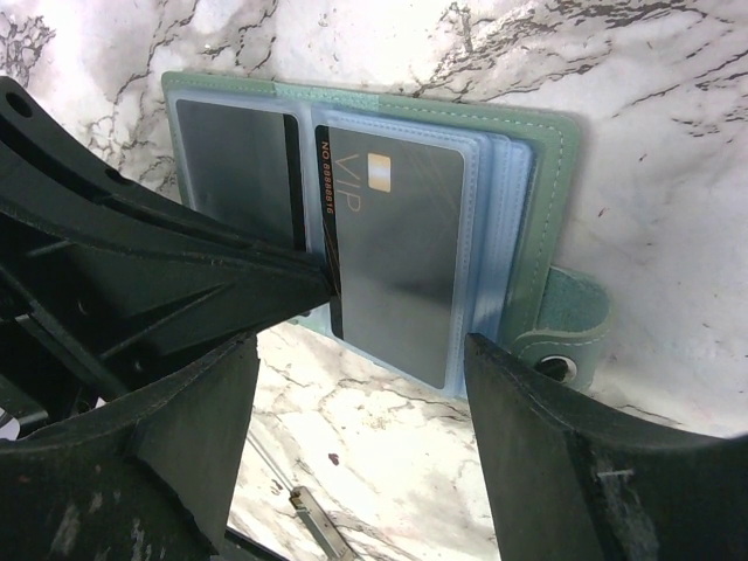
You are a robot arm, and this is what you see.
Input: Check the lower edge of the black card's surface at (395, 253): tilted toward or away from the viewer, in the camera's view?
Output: away from the viewer
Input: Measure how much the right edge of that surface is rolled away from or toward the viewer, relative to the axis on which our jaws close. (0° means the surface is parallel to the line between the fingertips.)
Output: 33° toward the viewer
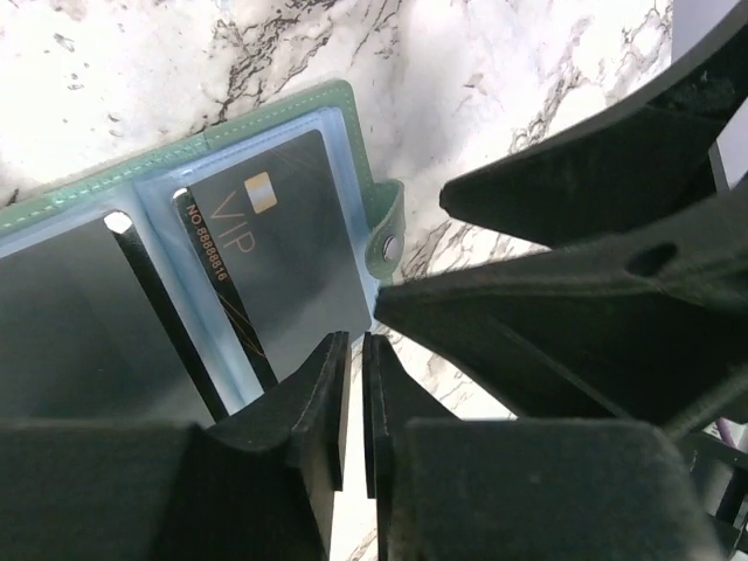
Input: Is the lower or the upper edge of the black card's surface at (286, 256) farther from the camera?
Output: the lower edge
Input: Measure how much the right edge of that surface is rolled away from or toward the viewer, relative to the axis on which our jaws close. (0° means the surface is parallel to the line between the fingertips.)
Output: 45° away from the viewer
